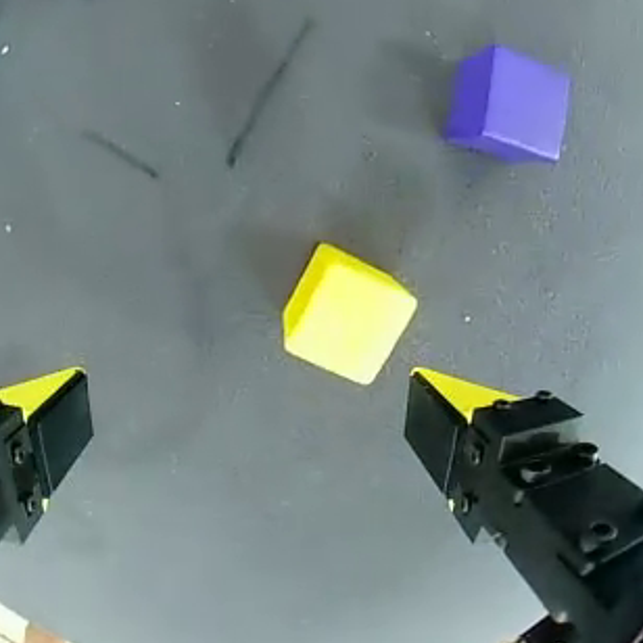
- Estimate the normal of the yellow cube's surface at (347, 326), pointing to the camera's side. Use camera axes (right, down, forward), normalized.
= (0.11, 0.36, -0.93)
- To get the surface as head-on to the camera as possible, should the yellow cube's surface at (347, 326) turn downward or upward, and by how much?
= turn it upward by 22°
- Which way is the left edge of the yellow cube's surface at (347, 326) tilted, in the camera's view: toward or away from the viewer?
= toward the viewer
